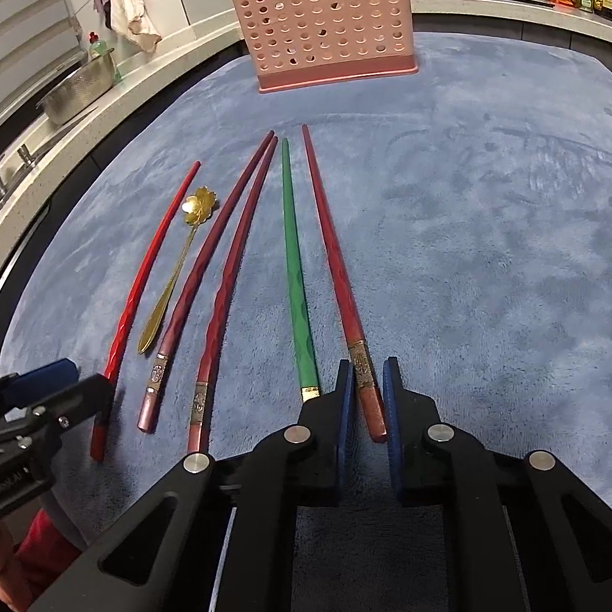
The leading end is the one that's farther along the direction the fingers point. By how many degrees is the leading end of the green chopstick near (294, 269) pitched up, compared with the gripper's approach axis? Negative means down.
39
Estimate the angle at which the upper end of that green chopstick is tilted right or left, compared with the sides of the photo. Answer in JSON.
{"direction": "left", "degrees": 6}
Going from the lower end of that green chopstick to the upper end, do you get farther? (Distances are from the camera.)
yep
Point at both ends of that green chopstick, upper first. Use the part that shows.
(285, 138) and (312, 400)
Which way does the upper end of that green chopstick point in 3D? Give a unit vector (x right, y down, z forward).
x=-0.11, y=-0.82, z=0.57
